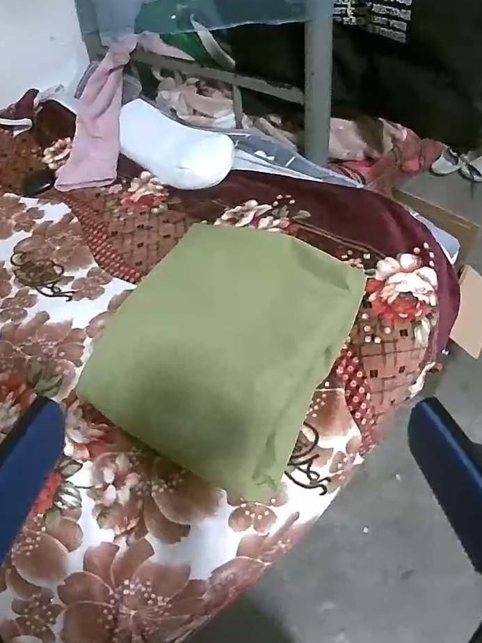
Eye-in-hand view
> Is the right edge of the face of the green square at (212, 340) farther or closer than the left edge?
Closer.
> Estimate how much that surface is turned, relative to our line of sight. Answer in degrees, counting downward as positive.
-29
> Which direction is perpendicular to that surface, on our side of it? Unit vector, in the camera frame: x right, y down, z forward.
x=-0.19, y=-0.51, z=-0.84
